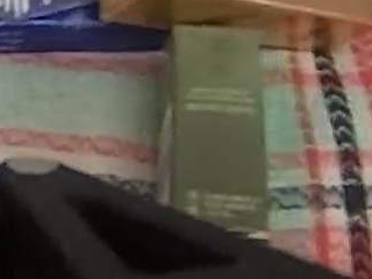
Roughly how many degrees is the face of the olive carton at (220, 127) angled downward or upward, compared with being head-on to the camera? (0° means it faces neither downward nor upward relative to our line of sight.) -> upward by 39 degrees
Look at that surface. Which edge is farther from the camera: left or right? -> the right edge
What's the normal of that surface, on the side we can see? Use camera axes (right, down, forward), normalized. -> x=0.21, y=-0.60, z=-0.77
